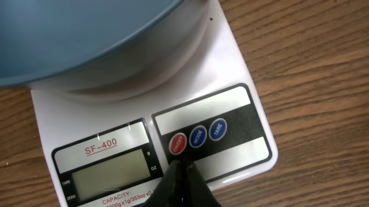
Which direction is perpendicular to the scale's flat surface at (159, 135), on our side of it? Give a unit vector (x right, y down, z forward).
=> (-0.02, -0.07, -1.00)
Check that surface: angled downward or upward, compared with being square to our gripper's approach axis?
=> up
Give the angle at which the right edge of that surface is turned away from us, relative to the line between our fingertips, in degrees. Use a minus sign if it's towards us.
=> -1
